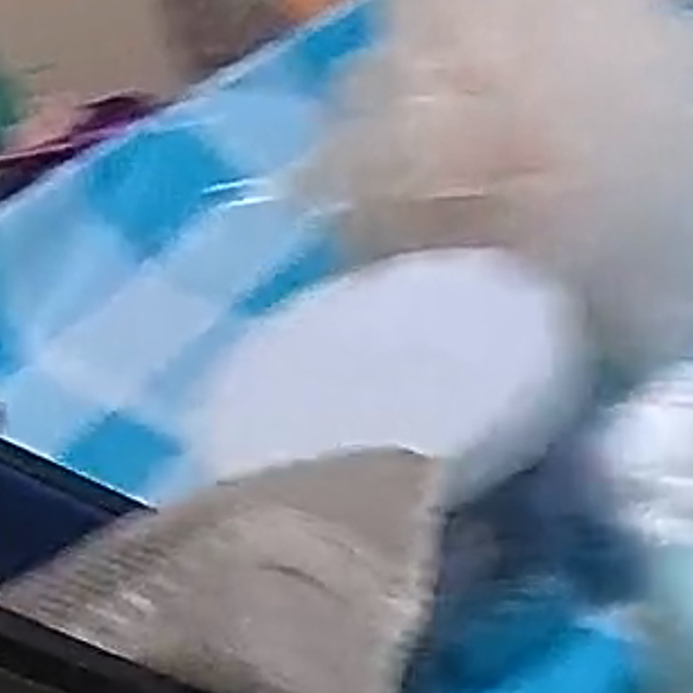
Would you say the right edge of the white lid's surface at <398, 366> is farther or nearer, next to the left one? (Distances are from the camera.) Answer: Nearer.
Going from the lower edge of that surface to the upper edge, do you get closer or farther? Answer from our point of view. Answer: Farther.
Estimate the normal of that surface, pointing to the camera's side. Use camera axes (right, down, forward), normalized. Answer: [-0.32, -0.80, -0.52]
